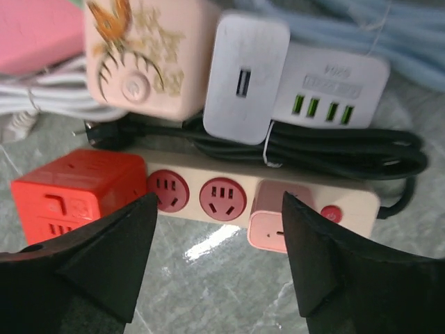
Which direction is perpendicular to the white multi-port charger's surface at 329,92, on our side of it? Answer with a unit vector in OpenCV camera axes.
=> (-0.16, 0.36, -0.92)
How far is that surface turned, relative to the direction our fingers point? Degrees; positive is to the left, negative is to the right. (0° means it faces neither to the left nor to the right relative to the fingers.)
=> 9
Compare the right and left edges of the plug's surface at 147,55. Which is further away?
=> left
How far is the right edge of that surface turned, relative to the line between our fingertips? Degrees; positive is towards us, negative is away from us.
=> 10
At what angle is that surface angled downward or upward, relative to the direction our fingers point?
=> up by 28°
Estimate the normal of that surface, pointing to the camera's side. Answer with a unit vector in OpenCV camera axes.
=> (-0.20, 0.37, -0.91)
